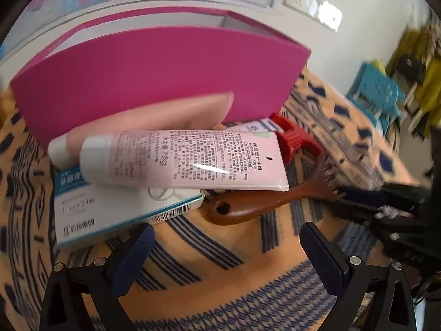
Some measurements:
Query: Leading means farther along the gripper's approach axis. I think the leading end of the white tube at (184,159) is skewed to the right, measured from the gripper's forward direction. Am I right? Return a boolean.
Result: true
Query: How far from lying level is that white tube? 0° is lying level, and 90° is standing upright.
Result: 5°
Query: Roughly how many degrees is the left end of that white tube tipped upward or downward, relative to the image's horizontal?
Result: upward by 1°
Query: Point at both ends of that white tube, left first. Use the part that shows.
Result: (80,160) and (290,163)
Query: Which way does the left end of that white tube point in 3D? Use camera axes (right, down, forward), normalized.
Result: x=-0.95, y=-0.02, z=-0.30
